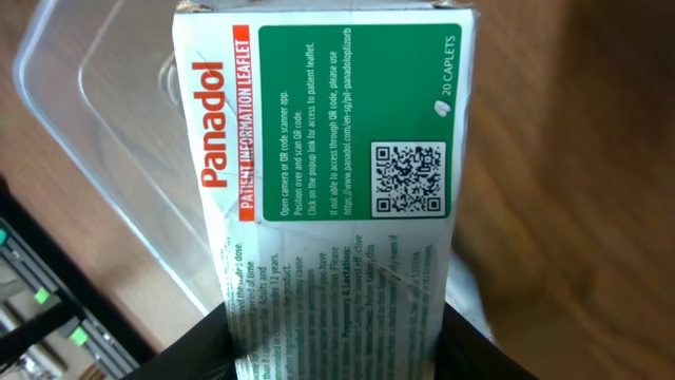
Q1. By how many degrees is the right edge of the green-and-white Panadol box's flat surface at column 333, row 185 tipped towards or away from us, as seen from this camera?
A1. towards us by 1°

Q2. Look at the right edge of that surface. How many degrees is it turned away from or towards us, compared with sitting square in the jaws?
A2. 0°

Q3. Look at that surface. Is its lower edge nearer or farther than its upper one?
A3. farther

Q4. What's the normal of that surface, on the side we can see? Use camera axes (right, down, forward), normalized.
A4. x=0.00, y=0.20, z=-0.98

